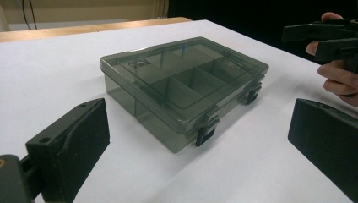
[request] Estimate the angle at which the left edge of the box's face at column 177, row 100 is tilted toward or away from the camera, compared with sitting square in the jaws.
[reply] 10° toward.
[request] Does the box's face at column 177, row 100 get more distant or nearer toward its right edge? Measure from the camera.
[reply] More distant.
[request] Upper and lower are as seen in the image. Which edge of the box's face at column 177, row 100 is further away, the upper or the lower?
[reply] Upper.
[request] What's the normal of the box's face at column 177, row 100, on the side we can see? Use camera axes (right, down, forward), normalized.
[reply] (0.17, -0.80, -0.57)
